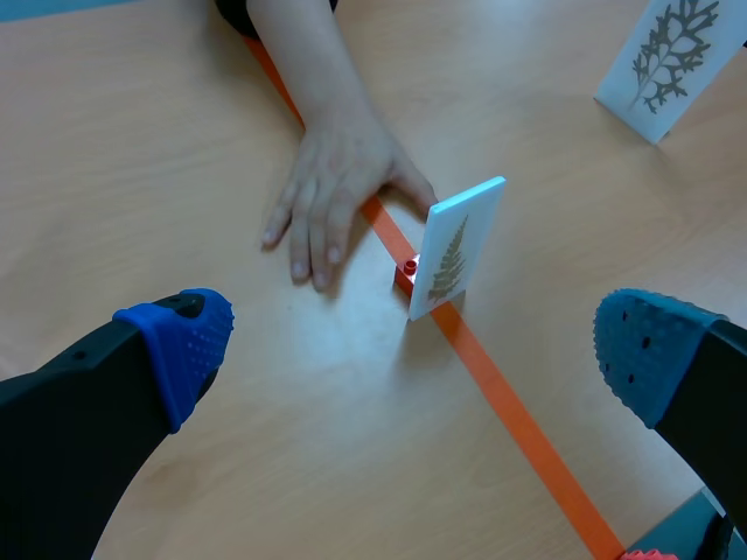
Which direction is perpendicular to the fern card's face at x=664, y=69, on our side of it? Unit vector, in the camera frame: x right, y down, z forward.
(-0.84, 0.40, -0.37)
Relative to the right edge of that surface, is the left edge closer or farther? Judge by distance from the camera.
farther
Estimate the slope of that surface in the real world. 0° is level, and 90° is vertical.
89°
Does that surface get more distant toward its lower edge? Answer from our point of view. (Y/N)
Y
